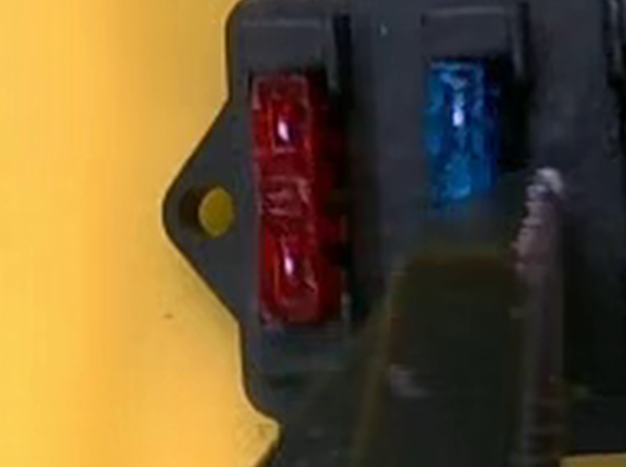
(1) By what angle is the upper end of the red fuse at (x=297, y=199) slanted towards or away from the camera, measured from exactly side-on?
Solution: away from the camera by 7°
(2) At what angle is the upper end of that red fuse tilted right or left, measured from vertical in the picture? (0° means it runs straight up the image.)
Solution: left by 4°
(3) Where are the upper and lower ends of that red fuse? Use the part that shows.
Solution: (x=289, y=73) and (x=305, y=326)
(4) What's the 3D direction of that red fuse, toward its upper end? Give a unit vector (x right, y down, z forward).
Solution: x=-0.07, y=-0.99, z=0.10
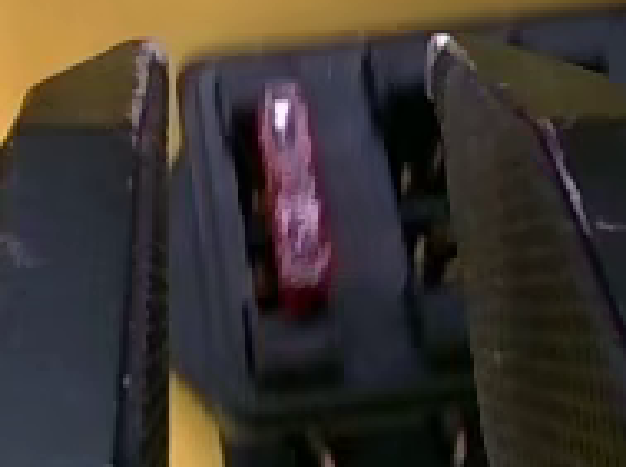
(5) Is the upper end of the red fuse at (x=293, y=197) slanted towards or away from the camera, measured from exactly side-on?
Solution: away from the camera
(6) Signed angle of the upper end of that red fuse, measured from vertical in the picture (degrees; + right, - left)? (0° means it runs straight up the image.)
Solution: -8
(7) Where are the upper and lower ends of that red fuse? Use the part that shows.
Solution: (x=276, y=83) and (x=310, y=315)
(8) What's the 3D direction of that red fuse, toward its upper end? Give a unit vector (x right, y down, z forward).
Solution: x=-0.14, y=-0.96, z=0.22
